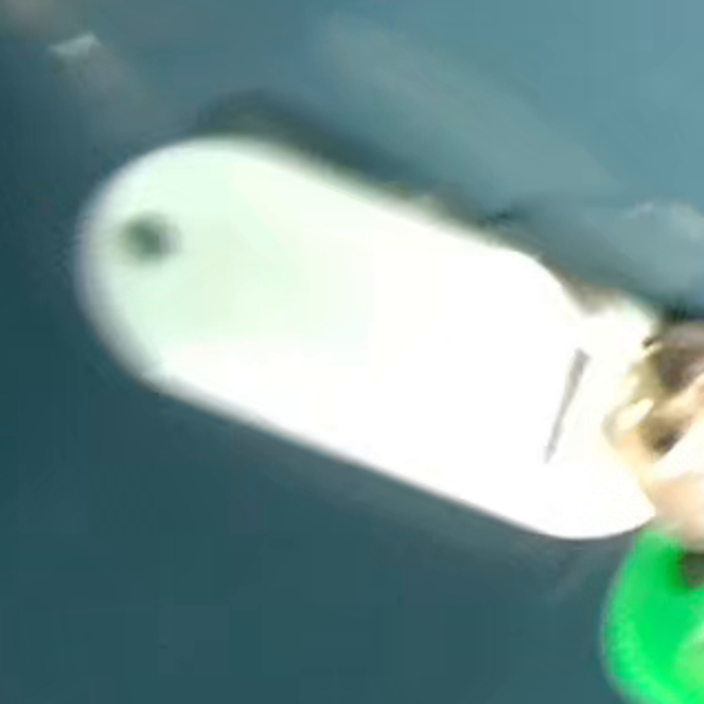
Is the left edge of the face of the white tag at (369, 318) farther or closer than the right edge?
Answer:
farther
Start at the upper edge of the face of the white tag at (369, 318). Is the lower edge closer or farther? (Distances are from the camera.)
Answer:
farther
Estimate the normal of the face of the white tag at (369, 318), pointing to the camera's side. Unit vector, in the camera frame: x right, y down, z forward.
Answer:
(-0.68, 0.16, -0.71)
